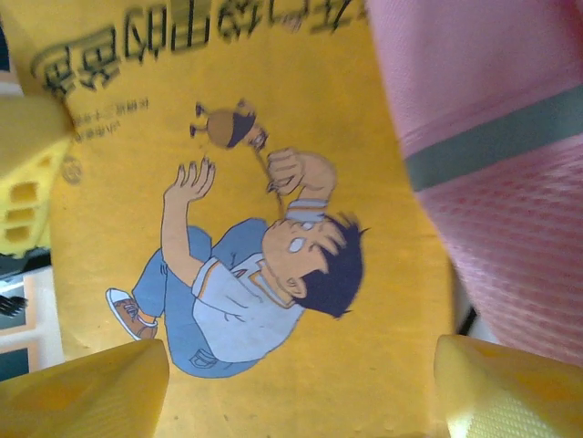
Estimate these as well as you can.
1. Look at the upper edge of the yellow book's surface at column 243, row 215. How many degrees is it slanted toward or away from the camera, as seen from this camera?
5° toward
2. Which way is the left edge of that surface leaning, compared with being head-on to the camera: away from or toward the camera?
away
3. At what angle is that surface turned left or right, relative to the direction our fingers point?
4° left
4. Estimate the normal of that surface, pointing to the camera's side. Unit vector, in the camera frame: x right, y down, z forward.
x=-0.07, y=0.10, z=-0.99
